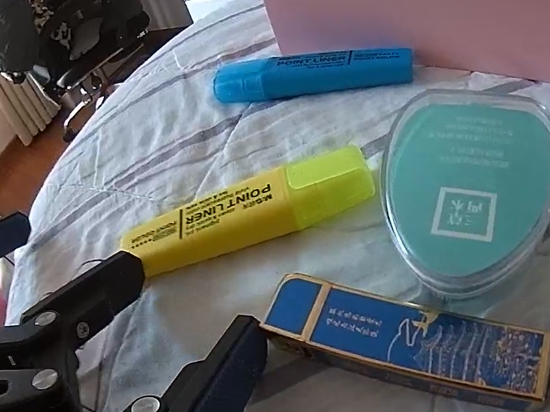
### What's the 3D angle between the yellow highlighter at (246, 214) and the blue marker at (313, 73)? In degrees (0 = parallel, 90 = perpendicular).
18°

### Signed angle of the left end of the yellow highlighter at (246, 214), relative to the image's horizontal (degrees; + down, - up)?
21

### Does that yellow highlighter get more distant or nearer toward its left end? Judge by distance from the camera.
more distant

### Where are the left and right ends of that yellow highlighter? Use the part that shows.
(126, 263) and (370, 169)

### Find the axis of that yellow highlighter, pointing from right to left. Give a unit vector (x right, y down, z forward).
[-0.92, 0.34, 0.17]

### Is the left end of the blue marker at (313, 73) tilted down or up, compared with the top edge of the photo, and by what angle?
6° down

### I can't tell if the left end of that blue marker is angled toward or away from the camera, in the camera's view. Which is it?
away

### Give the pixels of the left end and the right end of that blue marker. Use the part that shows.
(213, 87) and (413, 65)

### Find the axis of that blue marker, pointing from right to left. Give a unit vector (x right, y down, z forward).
[-0.95, 0.07, 0.31]

